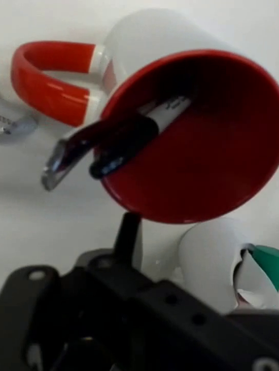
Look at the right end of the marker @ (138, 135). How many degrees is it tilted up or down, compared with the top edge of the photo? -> up by 39°
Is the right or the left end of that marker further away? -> the right end
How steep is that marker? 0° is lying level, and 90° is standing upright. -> 55°
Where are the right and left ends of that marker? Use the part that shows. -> (187, 95) and (90, 175)
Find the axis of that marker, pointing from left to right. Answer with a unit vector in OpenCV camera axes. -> [0.45, -0.48, 0.75]
